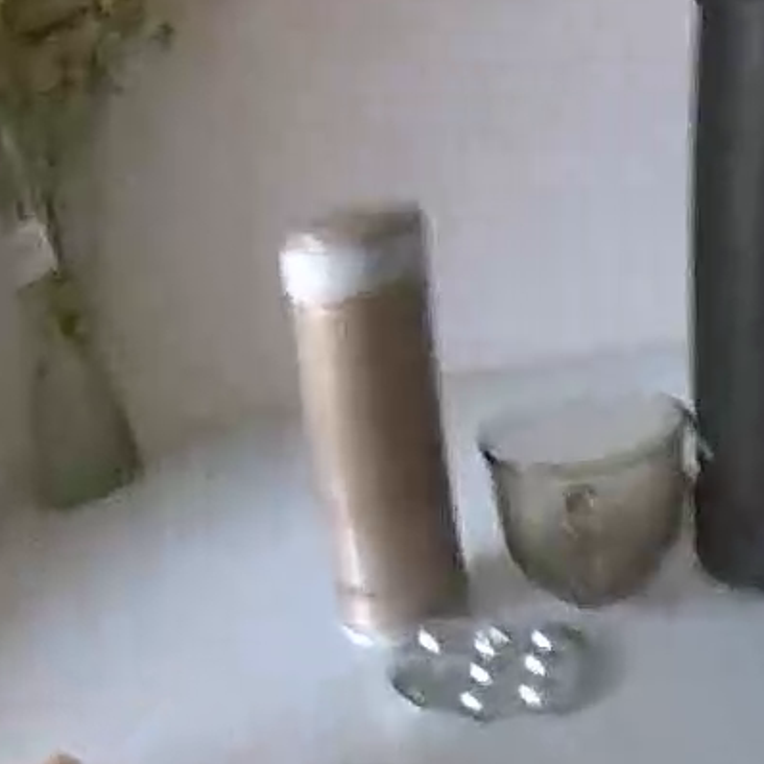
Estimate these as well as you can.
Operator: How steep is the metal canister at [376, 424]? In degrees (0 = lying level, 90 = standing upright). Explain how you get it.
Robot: Ends: upper [354, 209]; lower [414, 637]
Axis, lower to upper (right, down, forward): [-0.17, -0.95, -0.26]
Up: [-0.17, -0.95, -0.27]
Result: 90 deg
